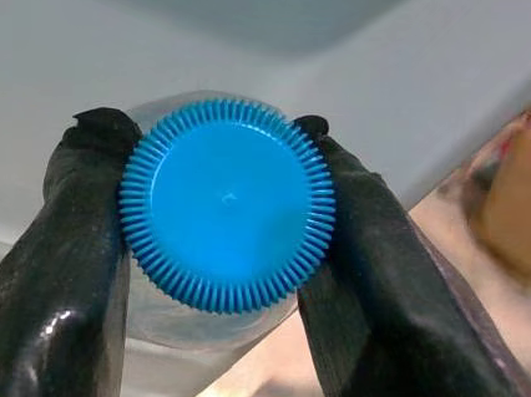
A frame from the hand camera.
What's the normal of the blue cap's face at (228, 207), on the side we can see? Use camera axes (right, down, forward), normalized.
x=0.19, y=0.00, z=-0.98
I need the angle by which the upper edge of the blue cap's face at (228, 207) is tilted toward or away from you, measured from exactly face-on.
Toward by 1°
